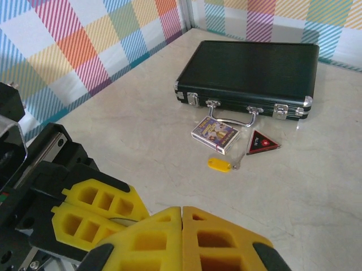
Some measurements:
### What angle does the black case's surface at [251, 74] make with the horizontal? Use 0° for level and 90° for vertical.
1°

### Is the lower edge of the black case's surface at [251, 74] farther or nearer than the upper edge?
Nearer

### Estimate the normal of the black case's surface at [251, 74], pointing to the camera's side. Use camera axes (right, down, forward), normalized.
(-0.20, -0.61, -0.76)

